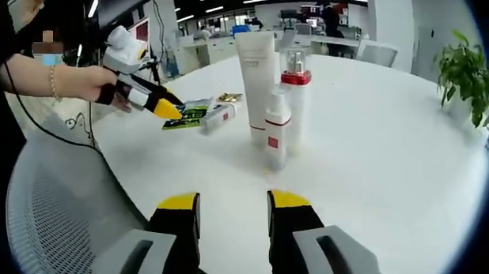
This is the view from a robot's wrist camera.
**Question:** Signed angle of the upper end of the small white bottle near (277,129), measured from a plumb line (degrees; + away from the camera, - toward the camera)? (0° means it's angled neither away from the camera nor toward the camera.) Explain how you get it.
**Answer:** Ends: upper (278,87); lower (274,171)
Axis, lower to upper (right, down, forward): (-0.06, -0.84, -0.54)
Up: (-0.10, -0.79, -0.60)
Result: 5

